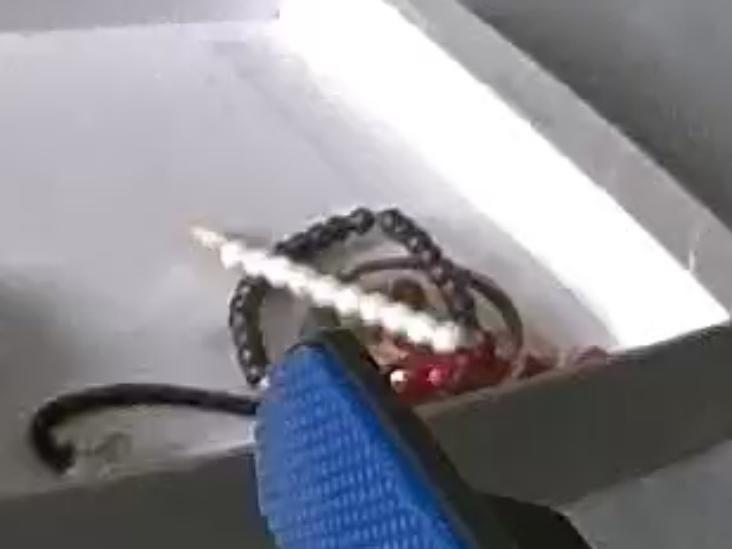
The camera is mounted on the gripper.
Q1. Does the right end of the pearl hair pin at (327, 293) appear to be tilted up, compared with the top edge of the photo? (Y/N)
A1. N

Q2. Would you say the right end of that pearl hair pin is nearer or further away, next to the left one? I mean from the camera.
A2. nearer

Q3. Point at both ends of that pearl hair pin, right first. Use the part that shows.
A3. (467, 351) and (187, 234)

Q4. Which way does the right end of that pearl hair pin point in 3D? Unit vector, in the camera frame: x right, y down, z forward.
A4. x=0.81, y=0.32, z=-0.49

